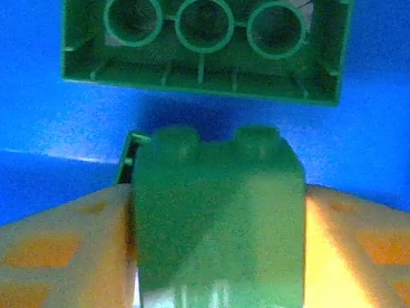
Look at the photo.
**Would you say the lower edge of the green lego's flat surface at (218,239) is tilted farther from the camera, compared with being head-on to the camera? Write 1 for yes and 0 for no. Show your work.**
Normal (right, down, forward): (0.01, 0.37, -0.93)
Result: 1

